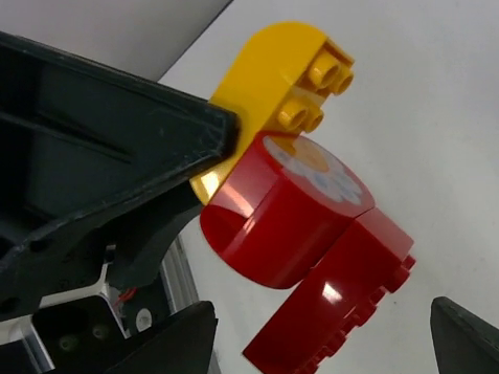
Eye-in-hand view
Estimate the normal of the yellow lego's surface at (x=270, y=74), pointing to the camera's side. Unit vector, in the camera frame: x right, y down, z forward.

x=-0.49, y=-0.01, z=-0.87

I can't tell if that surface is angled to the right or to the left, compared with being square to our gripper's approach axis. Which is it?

left

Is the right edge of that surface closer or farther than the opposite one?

closer

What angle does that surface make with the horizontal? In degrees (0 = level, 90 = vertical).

21 degrees

